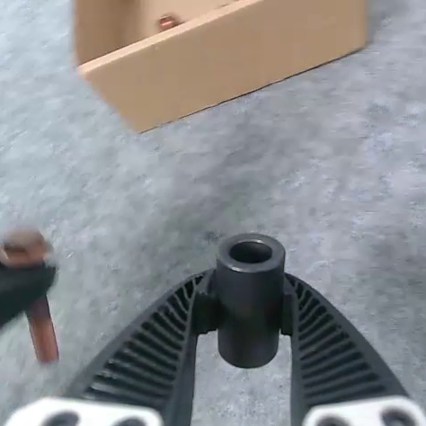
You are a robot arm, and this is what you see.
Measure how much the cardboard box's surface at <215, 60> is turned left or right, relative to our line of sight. Right by 9 deg
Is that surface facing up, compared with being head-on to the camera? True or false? False
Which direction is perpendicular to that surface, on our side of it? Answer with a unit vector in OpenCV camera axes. x=0.14, y=0.86, z=-0.49
